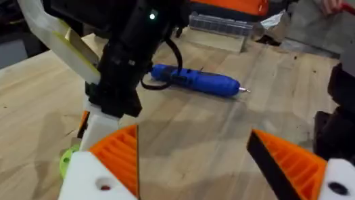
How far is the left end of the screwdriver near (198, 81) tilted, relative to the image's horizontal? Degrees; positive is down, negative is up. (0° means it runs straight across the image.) -13
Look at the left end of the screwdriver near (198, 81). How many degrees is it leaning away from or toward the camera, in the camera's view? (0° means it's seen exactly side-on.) 9 degrees away from the camera
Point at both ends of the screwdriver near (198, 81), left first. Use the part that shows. (151, 70) and (249, 92)
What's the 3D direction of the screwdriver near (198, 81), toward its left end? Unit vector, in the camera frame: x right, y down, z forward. [-0.94, -0.25, 0.22]
